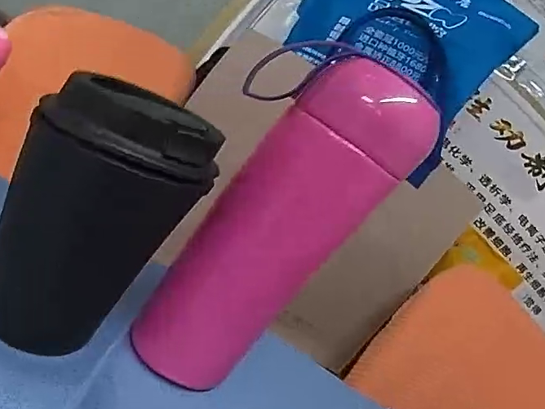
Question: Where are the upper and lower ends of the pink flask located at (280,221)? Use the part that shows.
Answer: (414,84) and (158,374)

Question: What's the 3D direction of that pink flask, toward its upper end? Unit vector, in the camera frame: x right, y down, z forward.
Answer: (0.61, -0.77, -0.20)

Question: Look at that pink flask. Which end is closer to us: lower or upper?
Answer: The upper end.

